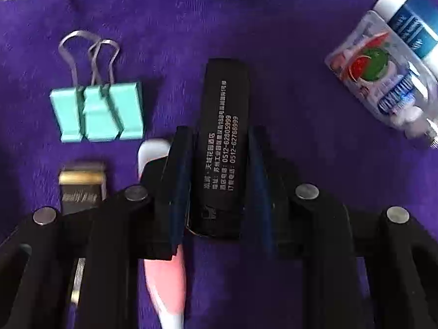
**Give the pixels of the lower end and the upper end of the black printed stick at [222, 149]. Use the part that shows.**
[215, 238] and [228, 58]

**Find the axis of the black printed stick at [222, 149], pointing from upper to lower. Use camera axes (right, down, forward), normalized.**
x=-0.07, y=0.98, z=-0.18

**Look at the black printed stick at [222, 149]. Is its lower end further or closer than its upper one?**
closer

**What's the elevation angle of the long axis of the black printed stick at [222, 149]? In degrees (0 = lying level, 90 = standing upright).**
1 deg

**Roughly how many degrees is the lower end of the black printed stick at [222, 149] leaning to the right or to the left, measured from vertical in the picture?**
left by 4 deg

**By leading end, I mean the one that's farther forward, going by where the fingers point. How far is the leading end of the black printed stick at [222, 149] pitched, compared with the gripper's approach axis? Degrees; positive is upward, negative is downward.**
44

